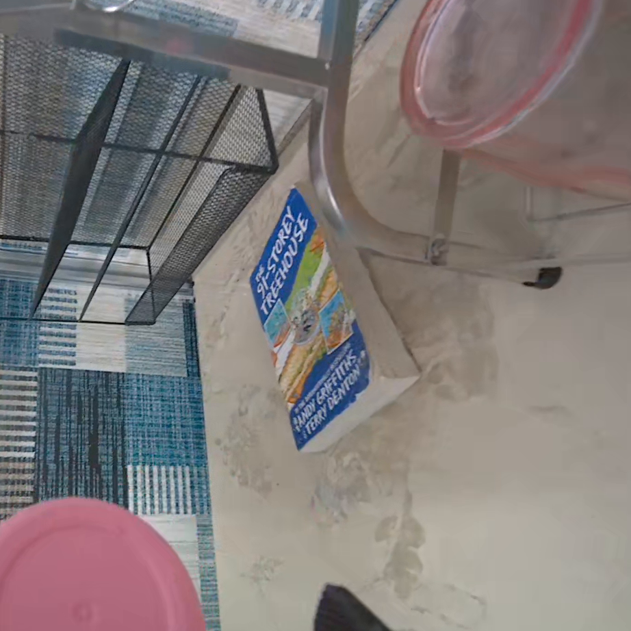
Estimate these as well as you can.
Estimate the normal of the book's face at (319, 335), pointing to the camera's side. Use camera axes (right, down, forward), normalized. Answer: x=-0.85, y=-0.04, z=-0.52
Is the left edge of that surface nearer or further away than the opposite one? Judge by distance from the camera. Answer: Further away
